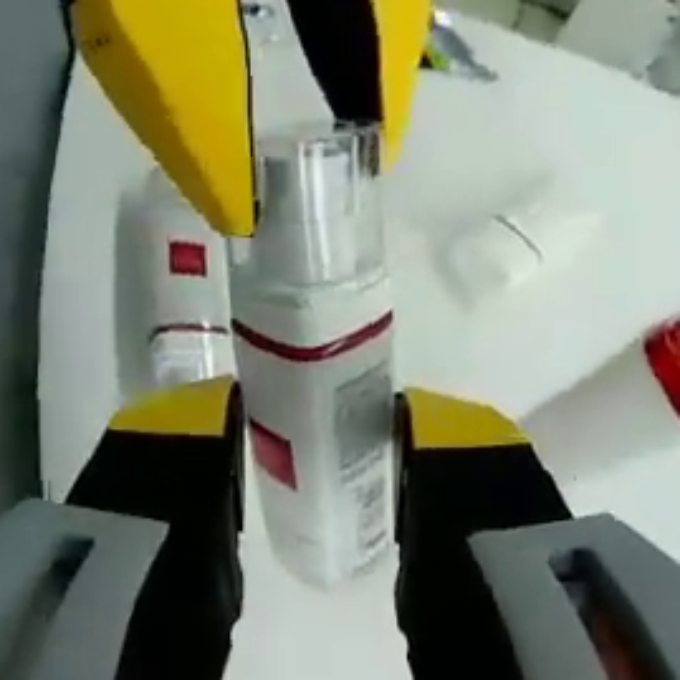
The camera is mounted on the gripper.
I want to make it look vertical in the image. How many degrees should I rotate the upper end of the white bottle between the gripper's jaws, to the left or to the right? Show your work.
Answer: Ends: upper (301,131); lower (335,585)
Result: turn it 4° to the right
